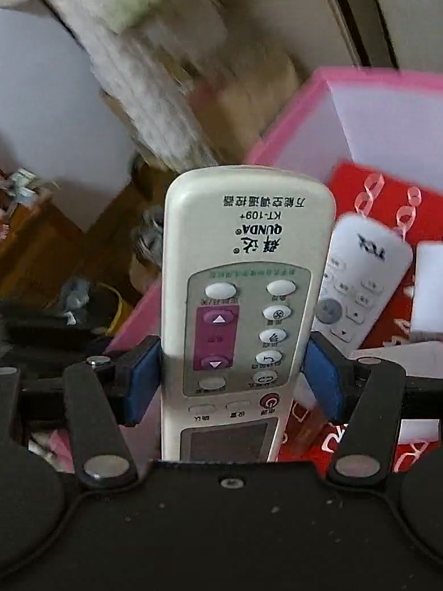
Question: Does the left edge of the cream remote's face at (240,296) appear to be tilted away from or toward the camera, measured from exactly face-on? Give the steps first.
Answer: Normal (right, down, forward): x=0.17, y=0.50, z=-0.85
Result: toward the camera

